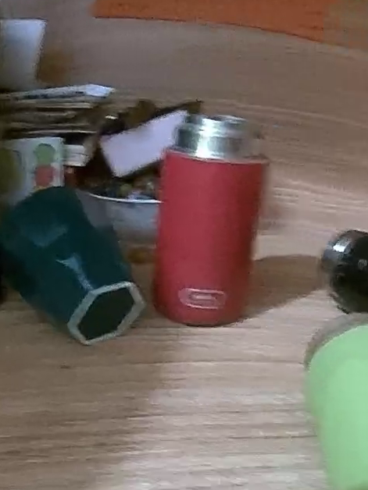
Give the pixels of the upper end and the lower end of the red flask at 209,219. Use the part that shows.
227,116 and 194,325
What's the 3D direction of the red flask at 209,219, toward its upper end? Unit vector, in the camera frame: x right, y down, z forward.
(0.10, -0.94, -0.32)
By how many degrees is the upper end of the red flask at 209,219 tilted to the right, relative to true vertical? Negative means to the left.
2
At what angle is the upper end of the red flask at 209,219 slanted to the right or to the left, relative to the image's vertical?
To the right by 9°
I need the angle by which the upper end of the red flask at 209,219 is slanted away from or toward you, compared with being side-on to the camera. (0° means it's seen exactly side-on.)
Toward me by 16°
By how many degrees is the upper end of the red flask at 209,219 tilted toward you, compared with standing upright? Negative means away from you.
-2
